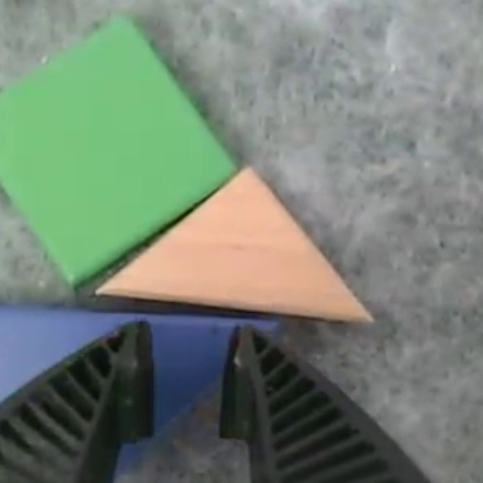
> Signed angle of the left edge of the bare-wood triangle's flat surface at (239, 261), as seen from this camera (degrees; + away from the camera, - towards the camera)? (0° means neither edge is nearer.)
-4
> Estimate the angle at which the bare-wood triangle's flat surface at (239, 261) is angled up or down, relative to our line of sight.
1° up
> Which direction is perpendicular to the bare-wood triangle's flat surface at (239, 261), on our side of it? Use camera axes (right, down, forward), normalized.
x=0.08, y=-0.05, z=-1.00
